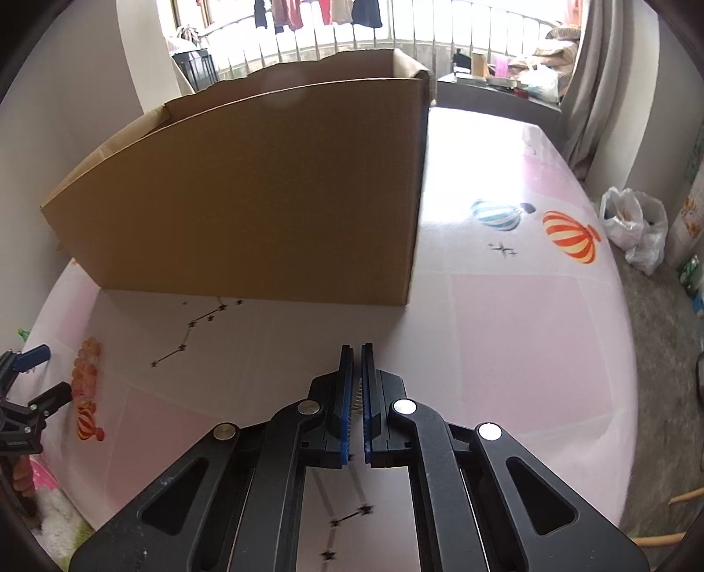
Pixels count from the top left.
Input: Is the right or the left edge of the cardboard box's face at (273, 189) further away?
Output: Left
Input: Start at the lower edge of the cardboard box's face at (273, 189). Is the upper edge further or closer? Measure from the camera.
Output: Closer
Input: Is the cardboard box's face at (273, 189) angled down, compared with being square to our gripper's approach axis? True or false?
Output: True
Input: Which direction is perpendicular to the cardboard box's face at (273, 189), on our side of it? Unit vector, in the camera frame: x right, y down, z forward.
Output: (-0.11, 0.83, -0.55)
